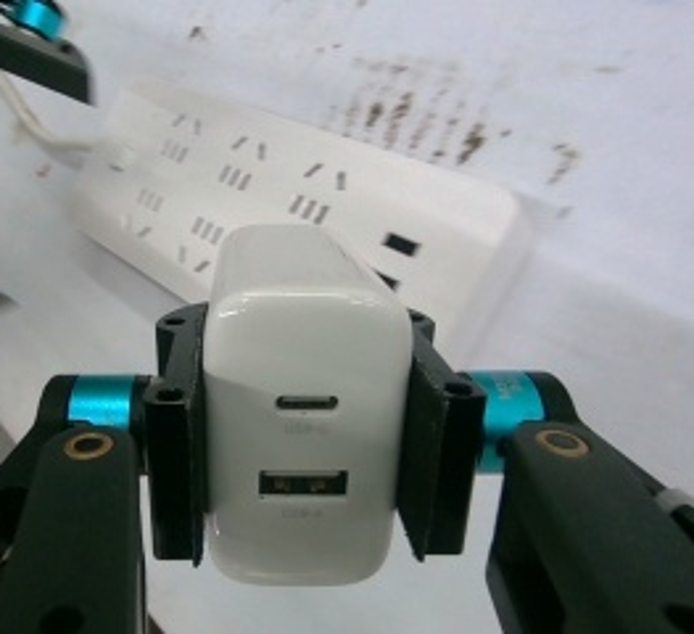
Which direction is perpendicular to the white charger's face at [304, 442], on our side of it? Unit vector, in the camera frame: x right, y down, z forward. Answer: x=0.20, y=0.29, z=-0.94
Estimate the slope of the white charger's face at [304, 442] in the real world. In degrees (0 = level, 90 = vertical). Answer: 46 degrees
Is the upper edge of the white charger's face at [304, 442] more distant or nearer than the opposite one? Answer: nearer
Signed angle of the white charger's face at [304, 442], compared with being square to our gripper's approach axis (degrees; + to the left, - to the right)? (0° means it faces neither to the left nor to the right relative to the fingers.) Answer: 0
